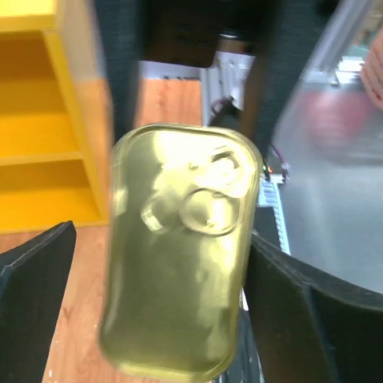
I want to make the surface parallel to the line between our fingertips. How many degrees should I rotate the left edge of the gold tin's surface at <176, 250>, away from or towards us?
turn it towards us by 4 degrees
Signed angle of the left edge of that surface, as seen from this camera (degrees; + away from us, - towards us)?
0
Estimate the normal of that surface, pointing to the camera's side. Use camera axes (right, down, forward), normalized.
x=0.04, y=0.00, z=-1.00
